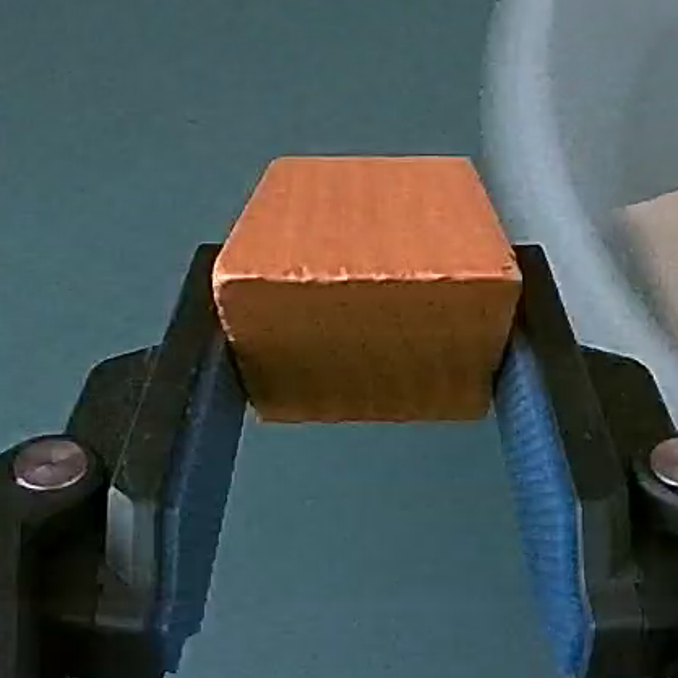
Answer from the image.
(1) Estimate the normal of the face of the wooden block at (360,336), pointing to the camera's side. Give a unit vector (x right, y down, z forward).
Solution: [-0.03, 0.73, -0.69]
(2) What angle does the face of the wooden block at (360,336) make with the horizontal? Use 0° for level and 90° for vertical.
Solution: 74°
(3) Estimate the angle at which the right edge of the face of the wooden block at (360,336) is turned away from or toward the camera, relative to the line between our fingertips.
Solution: 0°
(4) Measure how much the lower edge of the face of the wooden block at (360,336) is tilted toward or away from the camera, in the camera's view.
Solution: away by 47°
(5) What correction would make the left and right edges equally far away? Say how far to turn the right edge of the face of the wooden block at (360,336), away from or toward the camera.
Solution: turn it away from the camera by 1°
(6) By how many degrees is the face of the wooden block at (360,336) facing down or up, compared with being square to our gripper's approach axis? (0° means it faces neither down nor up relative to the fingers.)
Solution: down by 12°
